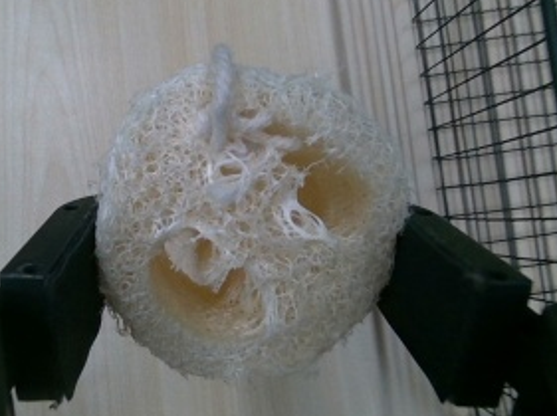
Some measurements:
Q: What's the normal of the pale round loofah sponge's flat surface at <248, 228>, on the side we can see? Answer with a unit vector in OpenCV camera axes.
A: (0.26, 0.20, -0.95)
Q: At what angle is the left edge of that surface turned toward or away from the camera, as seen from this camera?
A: 11° toward the camera
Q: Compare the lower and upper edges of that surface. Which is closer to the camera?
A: The upper edge
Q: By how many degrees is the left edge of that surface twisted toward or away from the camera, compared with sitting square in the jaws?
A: 4° toward the camera
